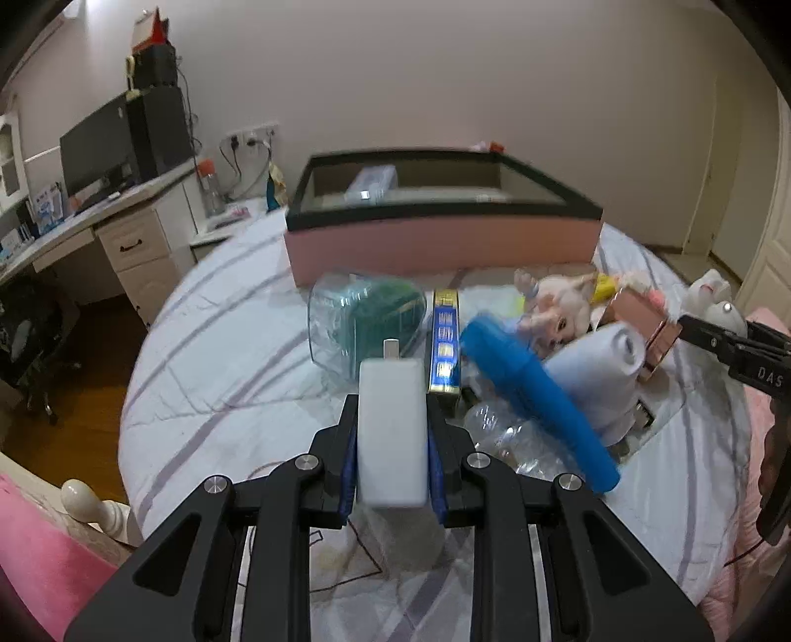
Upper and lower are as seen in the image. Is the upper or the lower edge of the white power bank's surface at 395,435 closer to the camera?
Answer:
Lower.
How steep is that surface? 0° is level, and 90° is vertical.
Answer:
8°.
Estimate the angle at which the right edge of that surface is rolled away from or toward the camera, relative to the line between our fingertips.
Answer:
3° toward.
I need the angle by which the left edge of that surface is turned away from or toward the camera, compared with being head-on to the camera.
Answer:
1° away.
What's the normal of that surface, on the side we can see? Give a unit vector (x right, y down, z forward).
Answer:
x=-0.02, y=-0.64, z=-0.77
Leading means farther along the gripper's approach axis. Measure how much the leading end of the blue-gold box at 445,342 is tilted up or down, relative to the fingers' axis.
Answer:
27° up.
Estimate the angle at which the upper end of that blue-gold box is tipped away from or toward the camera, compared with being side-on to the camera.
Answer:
47° away.
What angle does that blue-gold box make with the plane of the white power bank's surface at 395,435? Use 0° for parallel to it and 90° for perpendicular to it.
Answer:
9°.
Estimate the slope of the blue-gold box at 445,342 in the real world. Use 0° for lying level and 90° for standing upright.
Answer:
0°.
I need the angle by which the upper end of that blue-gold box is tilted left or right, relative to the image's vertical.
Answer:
1° right.
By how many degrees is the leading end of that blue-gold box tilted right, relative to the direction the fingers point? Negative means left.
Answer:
10
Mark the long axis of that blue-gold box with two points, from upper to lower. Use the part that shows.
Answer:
445,289 and 444,395
